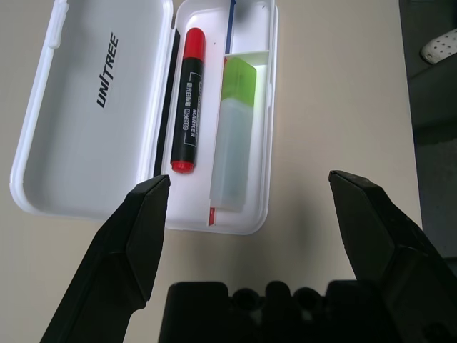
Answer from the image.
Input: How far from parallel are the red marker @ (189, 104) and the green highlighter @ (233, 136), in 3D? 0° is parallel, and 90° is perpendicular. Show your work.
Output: Ends: upper (198, 28); lower (180, 173)
Axis, lower to upper (right, down, forward): x=0.08, y=-0.97, z=0.25
Other ends: upper (241, 58); lower (226, 210)
Other axis, lower to upper: x=0.10, y=-0.98, z=0.17
Result: 5°.
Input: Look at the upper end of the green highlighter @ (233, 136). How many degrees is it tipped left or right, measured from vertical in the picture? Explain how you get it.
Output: Ends: upper (241, 58); lower (226, 210)
Result: Right by 6°.
